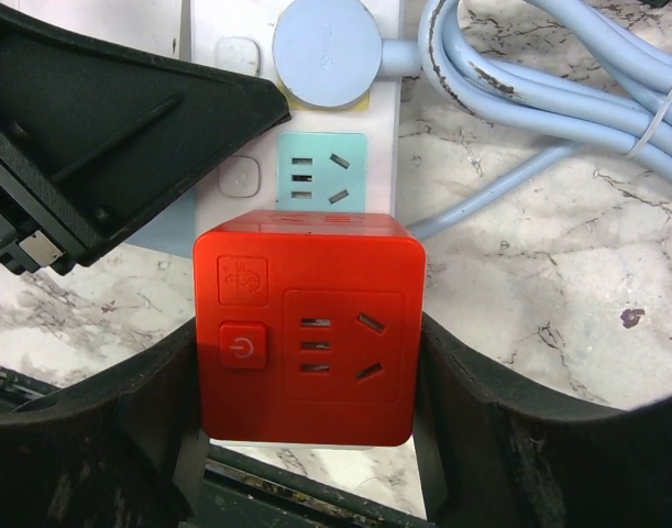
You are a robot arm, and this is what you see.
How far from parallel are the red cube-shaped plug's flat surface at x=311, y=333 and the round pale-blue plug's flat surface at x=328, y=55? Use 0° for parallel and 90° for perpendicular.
5°.
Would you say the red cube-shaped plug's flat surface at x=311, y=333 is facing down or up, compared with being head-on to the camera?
Down.
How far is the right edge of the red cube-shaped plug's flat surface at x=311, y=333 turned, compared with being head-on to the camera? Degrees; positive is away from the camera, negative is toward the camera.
-3
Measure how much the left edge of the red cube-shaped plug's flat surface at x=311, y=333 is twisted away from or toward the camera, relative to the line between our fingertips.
0°.
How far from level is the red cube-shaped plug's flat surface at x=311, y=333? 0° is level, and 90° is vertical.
19°.
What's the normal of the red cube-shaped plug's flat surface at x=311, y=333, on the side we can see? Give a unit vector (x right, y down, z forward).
[0.01, 0.22, -0.97]
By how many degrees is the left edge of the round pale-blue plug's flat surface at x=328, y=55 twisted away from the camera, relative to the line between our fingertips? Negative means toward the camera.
2
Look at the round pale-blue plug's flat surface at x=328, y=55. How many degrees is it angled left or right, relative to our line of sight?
3° left.
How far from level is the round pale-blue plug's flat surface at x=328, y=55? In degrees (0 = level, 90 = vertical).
17°.
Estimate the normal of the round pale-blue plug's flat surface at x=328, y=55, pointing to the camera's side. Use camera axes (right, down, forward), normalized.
[-0.03, 0.29, -0.96]
